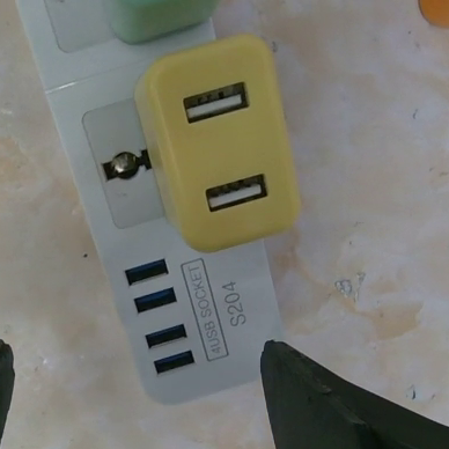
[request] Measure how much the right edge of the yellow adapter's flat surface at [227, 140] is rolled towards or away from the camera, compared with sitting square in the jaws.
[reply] Away from the camera by 3°.
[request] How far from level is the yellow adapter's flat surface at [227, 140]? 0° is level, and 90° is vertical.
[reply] 1°.
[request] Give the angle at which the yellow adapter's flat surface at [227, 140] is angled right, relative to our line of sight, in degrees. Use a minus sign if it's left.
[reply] 11
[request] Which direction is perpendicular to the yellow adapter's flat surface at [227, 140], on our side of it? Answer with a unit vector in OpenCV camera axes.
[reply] [0.19, 0.17, -0.97]
